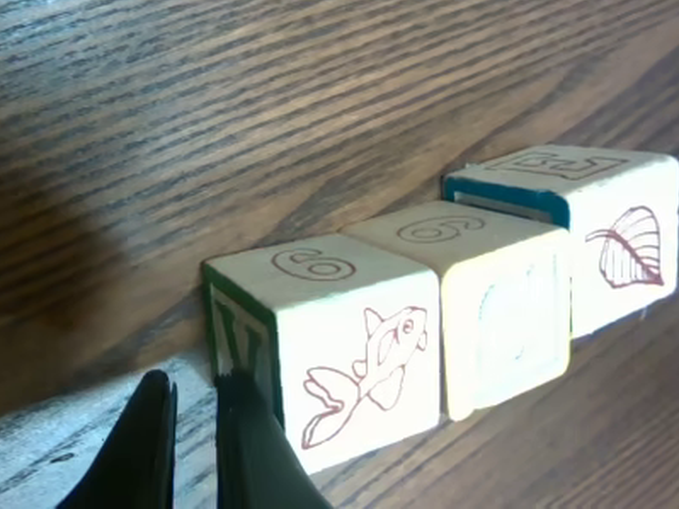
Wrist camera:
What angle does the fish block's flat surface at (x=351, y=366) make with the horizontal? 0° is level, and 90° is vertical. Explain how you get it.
Normal (right, down, forward): x=0.53, y=0.20, z=-0.82
Up: x=0.57, y=0.25, z=-0.78
Result: 4°

